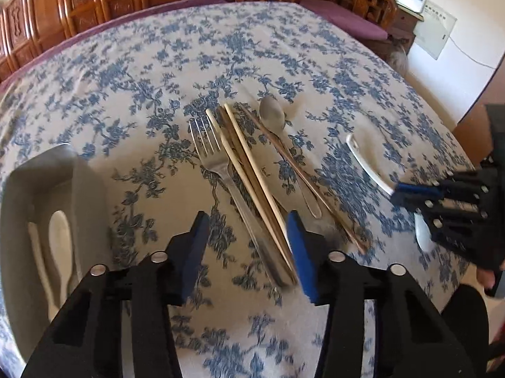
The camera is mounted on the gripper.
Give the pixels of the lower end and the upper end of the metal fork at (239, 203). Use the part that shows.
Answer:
(289, 285) and (193, 118)
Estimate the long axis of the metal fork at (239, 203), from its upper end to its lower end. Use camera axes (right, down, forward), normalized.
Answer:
[0.49, 0.80, -0.34]
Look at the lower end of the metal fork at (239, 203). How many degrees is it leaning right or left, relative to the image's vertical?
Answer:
right by 30 degrees
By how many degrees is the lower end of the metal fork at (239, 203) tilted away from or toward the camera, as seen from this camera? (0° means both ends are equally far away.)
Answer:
toward the camera by 23 degrees
